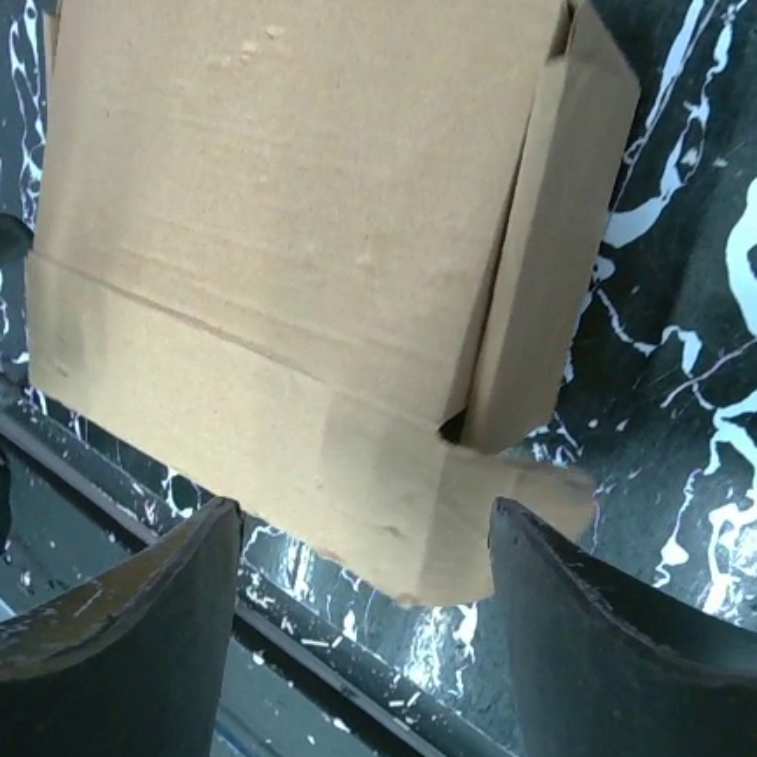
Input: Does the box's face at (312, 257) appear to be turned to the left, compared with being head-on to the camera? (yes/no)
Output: Yes.
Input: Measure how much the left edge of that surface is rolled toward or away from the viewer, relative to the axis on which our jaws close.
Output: Away by 34°.
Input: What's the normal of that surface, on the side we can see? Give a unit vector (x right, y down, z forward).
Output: x=-0.56, y=0.10, z=-0.82
